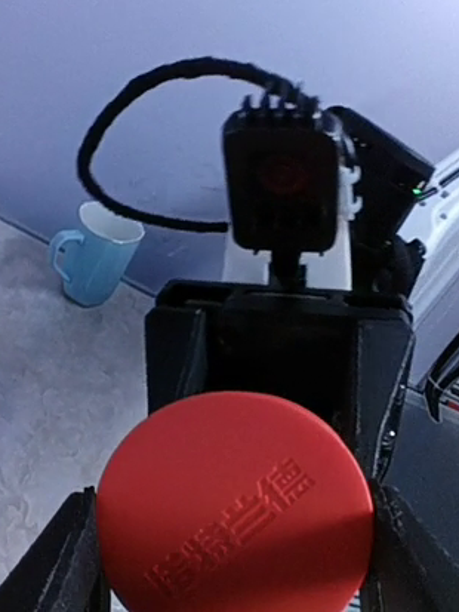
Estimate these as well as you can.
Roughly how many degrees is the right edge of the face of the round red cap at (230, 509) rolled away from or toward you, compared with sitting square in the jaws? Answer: Toward me by 4 degrees.
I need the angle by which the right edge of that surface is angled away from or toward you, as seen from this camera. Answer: Toward me by 4 degrees.
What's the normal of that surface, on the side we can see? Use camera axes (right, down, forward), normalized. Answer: (-0.07, -0.14, -0.99)
